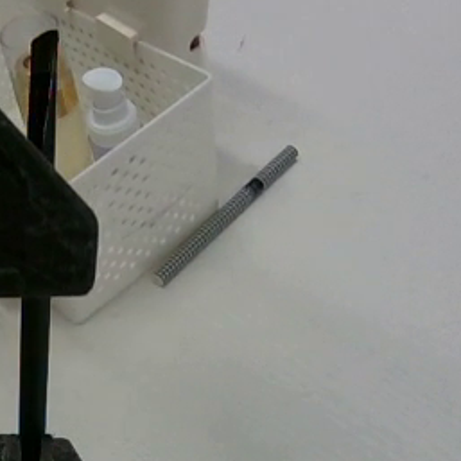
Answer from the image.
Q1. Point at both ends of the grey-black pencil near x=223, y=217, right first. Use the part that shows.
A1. x=296, y=149 and x=156, y=281

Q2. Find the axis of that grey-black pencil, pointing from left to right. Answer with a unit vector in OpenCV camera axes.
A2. [0.62, -0.60, 0.51]

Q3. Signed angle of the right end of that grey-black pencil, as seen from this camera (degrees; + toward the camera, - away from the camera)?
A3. -32

